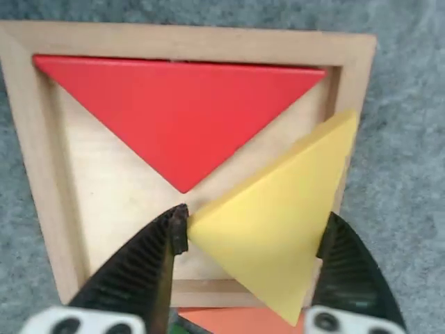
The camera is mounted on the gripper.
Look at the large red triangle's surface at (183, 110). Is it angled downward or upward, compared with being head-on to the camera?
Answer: down
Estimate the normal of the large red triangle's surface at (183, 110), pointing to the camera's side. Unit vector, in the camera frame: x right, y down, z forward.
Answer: x=0.03, y=0.42, z=-0.91
